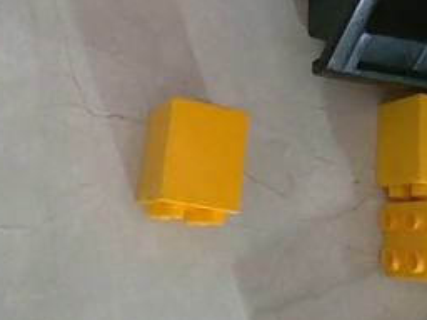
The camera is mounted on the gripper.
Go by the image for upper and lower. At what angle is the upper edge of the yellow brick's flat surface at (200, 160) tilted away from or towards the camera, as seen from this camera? Away by 6 degrees.
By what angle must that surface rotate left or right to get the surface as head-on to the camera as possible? Turn it left by 20 degrees.
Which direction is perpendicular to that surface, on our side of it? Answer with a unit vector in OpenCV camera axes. (0.35, -0.10, -0.93)
